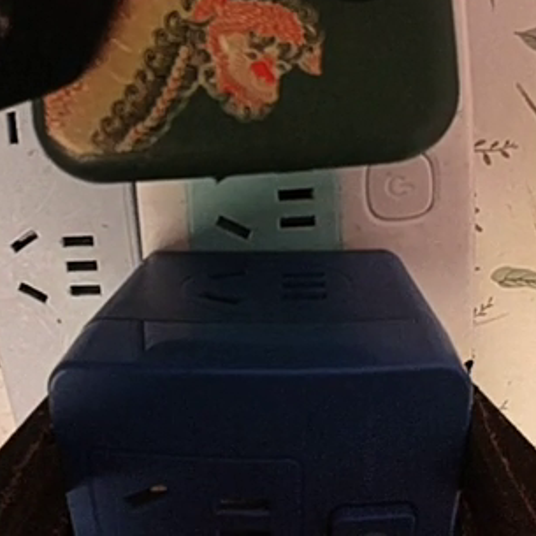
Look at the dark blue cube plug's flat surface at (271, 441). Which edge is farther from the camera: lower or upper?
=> Lower.
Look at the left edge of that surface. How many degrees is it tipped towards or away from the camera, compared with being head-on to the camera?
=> 1° away.
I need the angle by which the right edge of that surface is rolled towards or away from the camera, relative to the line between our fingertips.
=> 2° towards.
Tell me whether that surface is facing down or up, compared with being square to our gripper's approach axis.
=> Up.
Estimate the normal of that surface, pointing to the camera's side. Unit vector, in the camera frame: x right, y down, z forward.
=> x=-0.02, y=0.27, z=-0.96
